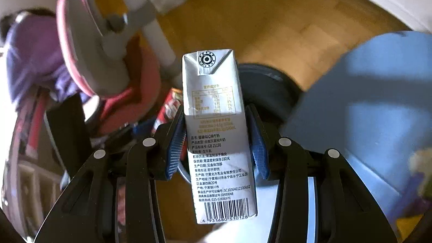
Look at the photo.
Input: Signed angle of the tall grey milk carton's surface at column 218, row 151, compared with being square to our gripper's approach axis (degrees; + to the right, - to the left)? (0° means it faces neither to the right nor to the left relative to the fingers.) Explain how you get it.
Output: Normal (right, down, forward): x=-0.03, y=-0.09, z=-1.00
Fingers: x=-0.01, y=-0.53, z=0.85
Result: -4
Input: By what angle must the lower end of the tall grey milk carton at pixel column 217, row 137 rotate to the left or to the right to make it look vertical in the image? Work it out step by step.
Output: Ends: lower column 229, row 221; upper column 207, row 50
Result: turn it 7° left
